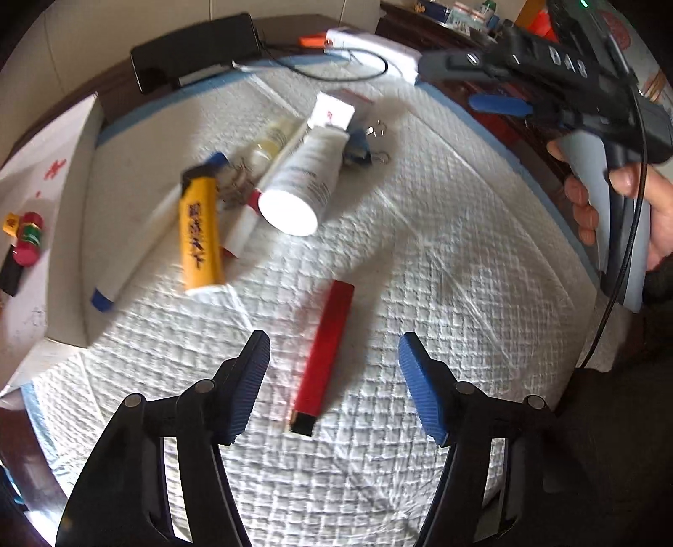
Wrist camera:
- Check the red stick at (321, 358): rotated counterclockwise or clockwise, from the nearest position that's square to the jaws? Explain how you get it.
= Ends: upper (345, 282); lower (297, 434)
Axis, lower to upper (right, down, forward): x=0.28, y=-0.87, z=0.40
Fingers: x=-0.02, y=-0.26, z=0.97
Result: clockwise
